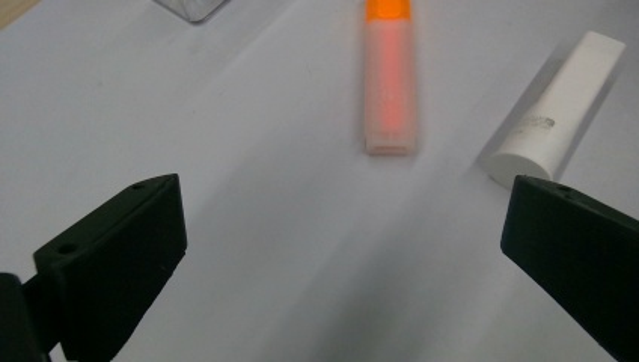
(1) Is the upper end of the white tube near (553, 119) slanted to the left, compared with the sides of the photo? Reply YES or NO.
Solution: NO
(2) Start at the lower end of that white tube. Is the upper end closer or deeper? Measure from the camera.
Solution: deeper
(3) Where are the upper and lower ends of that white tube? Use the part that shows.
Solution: (609, 37) and (507, 187)
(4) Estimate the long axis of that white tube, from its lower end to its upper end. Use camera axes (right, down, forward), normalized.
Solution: (0.64, -0.72, 0.26)
